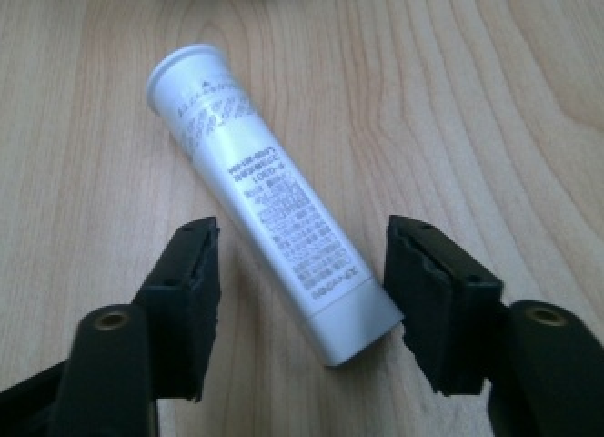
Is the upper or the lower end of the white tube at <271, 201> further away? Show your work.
Ends: upper <170, 53>; lower <369, 346>
Axis, lower to upper (right, down, forward): (-0.56, -0.80, 0.21)
Result: upper
